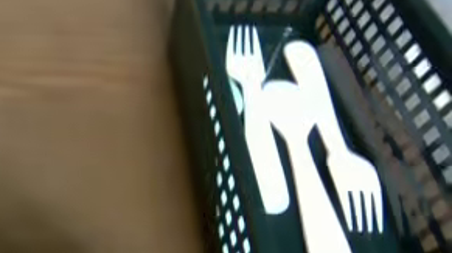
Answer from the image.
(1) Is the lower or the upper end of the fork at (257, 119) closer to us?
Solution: Lower
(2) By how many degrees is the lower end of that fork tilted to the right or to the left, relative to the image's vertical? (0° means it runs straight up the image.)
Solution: 12° right
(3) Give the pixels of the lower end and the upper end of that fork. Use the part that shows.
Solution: (277, 213) and (237, 26)
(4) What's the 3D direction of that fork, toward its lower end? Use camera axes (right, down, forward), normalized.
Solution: [0.12, 0.77, -0.63]
